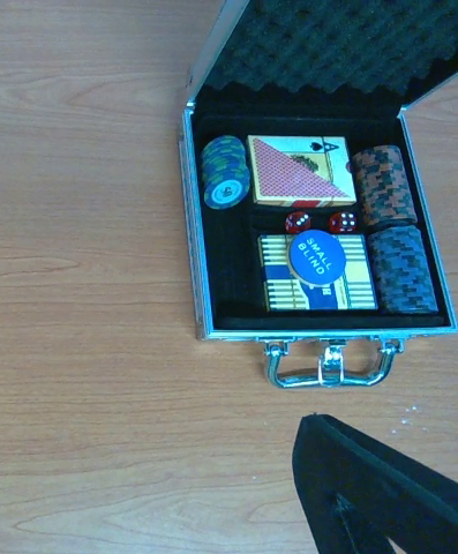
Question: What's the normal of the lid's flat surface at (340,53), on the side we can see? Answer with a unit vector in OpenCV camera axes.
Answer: x=0.04, y=0.98, z=-0.17

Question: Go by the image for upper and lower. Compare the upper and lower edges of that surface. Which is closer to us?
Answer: upper

